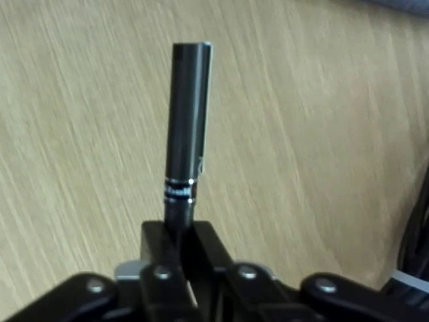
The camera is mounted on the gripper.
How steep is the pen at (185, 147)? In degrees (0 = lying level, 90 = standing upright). 2 degrees
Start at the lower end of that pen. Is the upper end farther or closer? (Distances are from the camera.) Closer
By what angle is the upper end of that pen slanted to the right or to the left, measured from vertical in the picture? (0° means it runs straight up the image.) 5 degrees right
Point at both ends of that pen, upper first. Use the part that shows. (195, 42) and (176, 246)
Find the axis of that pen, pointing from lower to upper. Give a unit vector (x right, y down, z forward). (0.10, -0.98, -0.18)
